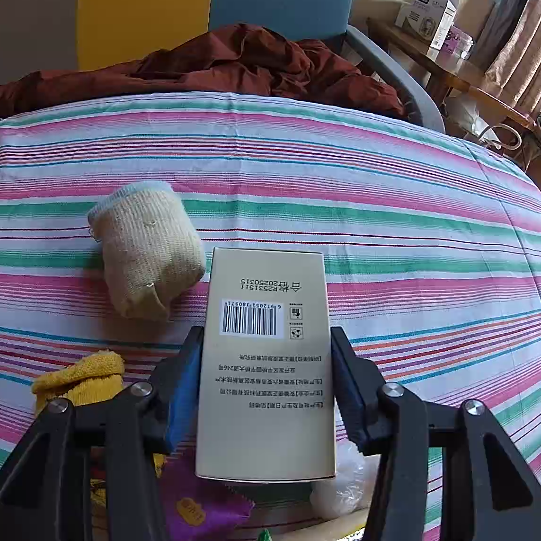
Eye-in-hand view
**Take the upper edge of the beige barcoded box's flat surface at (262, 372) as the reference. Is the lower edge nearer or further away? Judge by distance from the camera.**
Nearer

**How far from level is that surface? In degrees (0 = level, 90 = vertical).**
6°

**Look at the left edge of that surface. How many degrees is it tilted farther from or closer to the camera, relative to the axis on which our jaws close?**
2° closer to the camera

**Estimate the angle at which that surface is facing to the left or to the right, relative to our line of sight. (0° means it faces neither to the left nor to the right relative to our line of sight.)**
2° to the right

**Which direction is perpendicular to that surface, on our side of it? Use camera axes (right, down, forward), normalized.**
x=0.06, y=-0.50, z=-0.87

